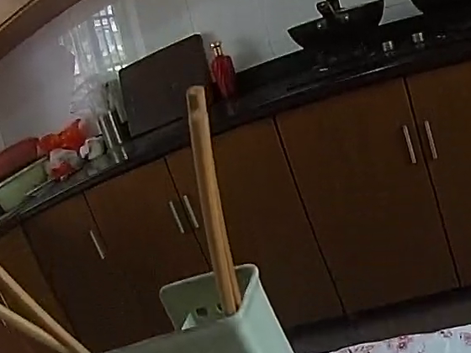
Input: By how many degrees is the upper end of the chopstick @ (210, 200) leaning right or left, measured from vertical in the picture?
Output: 10° left
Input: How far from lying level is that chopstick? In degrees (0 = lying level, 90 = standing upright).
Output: 64°
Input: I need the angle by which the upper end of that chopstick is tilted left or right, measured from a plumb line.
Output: 10° right
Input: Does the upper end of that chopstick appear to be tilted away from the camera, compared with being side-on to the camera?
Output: No
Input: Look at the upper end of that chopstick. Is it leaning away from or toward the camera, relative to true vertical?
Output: Toward
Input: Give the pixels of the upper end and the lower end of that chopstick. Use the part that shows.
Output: (194, 86) and (235, 313)
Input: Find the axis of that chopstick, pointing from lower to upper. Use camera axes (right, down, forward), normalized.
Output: (-0.12, -0.82, -0.55)
